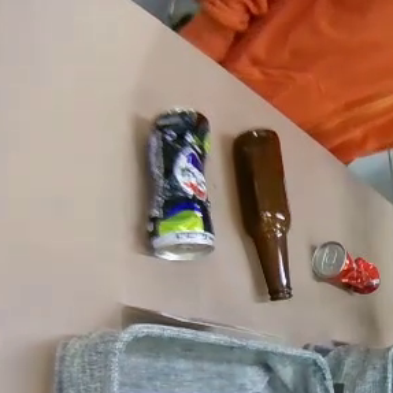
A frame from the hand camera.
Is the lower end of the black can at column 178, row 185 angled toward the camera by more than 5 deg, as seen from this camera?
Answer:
Yes
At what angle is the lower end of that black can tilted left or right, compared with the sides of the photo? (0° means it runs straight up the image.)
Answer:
0 deg
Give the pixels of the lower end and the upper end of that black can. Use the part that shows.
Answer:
column 180, row 260 and column 179, row 109
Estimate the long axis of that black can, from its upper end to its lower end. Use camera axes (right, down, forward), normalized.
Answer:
(0.04, 0.94, -0.34)
